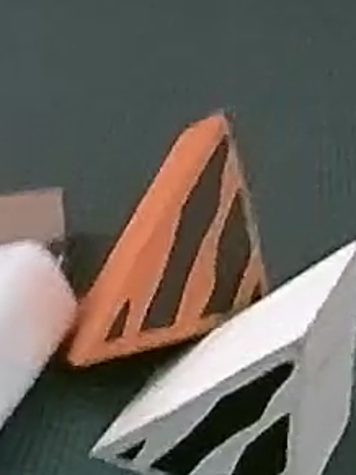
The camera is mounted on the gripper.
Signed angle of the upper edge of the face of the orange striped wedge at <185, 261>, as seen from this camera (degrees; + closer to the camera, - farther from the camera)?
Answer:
-2
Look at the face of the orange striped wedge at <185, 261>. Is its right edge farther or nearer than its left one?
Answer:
farther
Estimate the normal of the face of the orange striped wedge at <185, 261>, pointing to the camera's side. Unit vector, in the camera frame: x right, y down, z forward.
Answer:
x=0.22, y=-0.06, z=-0.97
